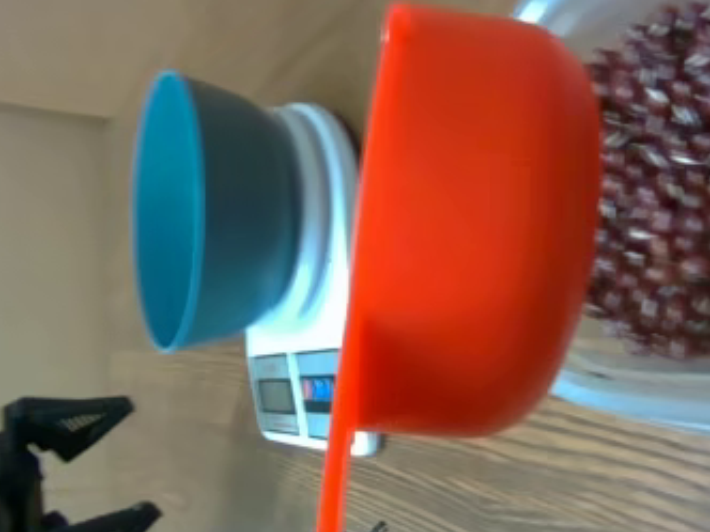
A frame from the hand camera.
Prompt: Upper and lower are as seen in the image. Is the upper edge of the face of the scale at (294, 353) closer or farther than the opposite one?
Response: closer

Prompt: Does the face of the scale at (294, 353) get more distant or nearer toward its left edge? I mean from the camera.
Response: more distant

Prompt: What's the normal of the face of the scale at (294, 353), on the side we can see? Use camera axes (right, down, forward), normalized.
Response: x=-0.85, y=0.09, z=-0.51

